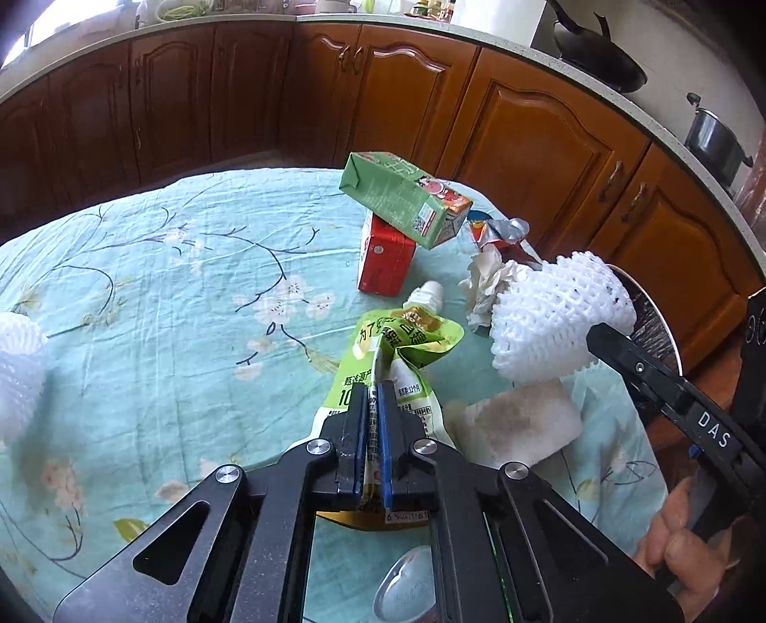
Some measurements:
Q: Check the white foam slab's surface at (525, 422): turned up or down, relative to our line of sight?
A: up
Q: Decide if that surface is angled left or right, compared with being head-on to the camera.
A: right
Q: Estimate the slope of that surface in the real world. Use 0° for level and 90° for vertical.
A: 1°
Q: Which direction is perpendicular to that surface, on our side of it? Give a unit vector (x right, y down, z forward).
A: x=0.23, y=-0.62, z=-0.75
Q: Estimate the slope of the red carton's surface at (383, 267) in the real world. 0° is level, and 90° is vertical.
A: 85°
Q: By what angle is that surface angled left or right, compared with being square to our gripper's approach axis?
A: left by 3°
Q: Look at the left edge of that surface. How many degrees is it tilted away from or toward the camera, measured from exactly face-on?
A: 0°
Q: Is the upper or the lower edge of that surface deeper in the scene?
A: lower
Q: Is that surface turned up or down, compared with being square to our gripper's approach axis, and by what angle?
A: down by 31°
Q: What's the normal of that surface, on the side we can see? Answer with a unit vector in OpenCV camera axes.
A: x=0.00, y=0.72, z=-0.70
